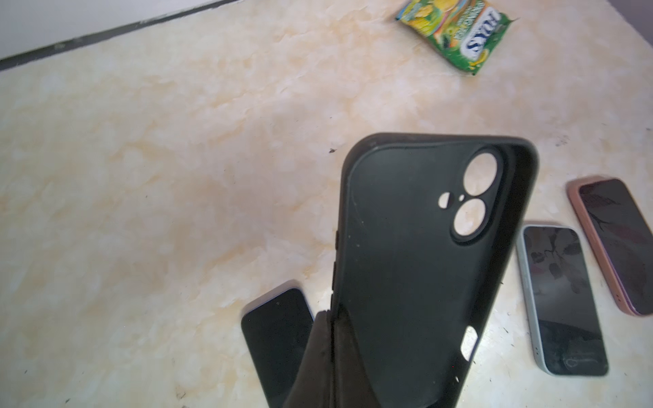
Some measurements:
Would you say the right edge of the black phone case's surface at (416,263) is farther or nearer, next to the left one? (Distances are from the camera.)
Farther
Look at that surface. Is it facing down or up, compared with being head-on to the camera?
Down
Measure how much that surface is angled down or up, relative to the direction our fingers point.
6 degrees up
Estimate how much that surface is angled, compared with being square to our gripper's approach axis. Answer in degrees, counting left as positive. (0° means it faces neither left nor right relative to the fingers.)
-12
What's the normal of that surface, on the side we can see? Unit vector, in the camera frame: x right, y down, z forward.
x=0.21, y=0.37, z=-0.90
